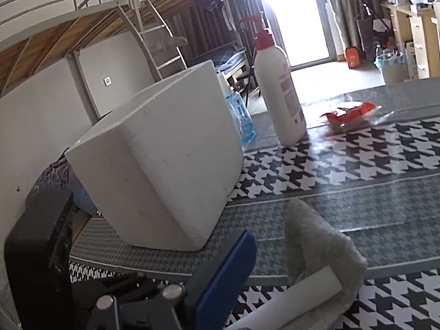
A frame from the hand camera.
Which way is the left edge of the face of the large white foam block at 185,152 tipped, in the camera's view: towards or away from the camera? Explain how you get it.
Normal (right, down, forward): [0.80, -0.11, -0.59]
Result: towards the camera
